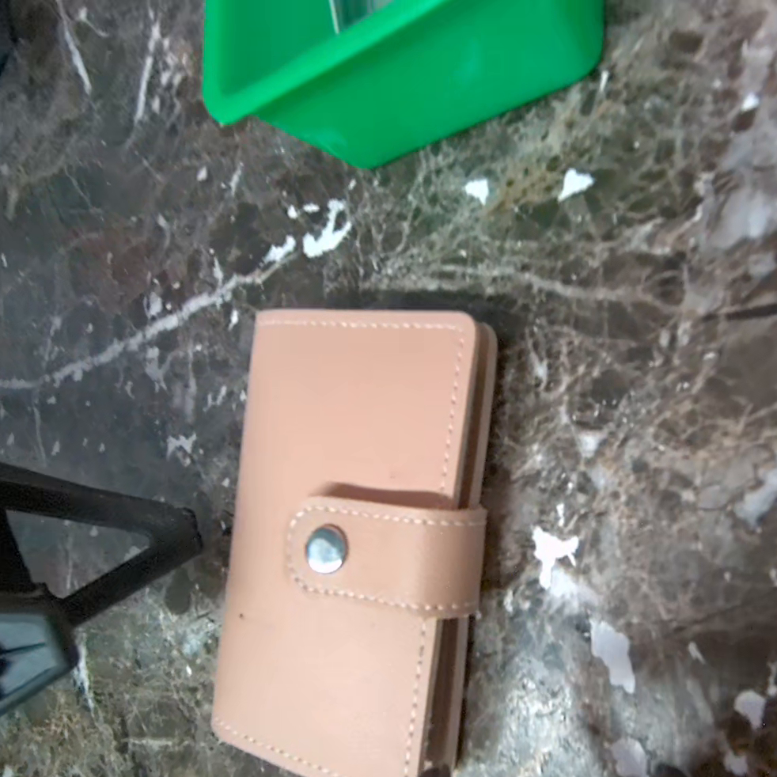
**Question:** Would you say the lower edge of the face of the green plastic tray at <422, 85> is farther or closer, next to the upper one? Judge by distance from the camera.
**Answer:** Farther.

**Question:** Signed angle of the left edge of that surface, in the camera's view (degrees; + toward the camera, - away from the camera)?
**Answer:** 7

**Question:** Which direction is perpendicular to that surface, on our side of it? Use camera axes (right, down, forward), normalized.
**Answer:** [0.10, 0.99, -0.08]

